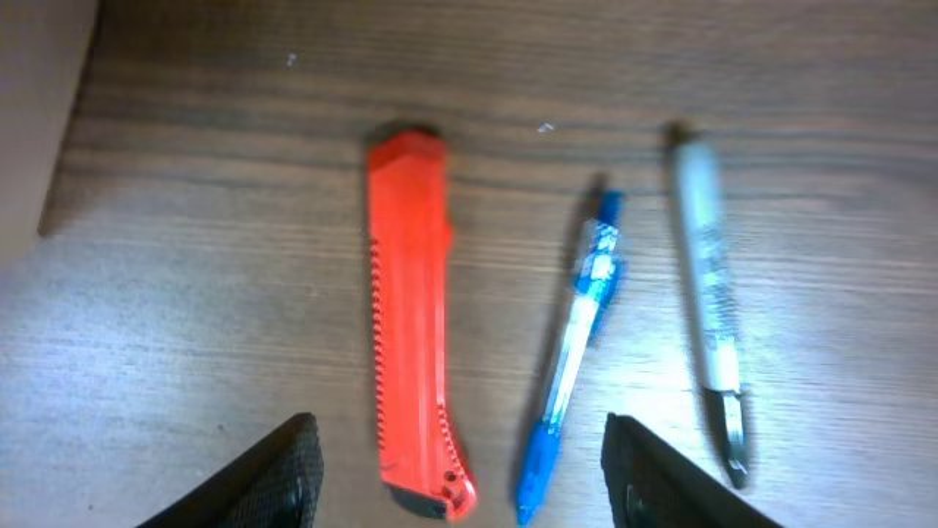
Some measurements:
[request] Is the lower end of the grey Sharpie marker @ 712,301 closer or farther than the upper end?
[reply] Farther
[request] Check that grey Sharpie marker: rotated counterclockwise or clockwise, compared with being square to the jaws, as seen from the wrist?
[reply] CCW
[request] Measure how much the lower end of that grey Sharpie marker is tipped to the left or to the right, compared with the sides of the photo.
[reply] 7° right
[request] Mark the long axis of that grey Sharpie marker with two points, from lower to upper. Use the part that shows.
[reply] 734,487 and 691,130
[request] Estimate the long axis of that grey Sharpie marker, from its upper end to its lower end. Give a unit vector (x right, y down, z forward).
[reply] [0.28, 0.90, 0.33]
